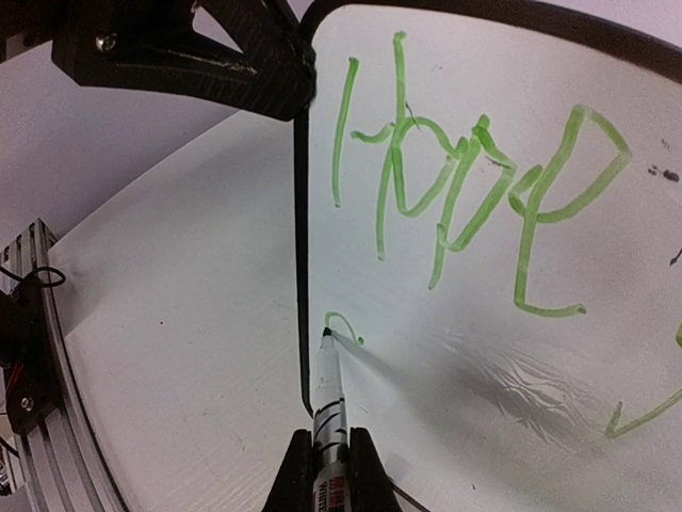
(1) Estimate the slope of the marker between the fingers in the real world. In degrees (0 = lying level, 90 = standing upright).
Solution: 26 degrees
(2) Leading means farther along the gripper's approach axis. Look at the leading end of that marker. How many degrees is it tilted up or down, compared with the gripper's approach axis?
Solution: 2 degrees down
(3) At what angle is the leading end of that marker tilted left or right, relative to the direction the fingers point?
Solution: 1 degree left
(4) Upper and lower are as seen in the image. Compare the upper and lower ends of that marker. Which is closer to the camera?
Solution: The lower end
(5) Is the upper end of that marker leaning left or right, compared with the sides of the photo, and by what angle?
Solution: 1 degree left
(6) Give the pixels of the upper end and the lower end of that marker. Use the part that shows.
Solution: [329, 327] and [331, 511]
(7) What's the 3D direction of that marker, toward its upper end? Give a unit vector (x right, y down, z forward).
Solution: (-0.03, -0.41, 0.91)
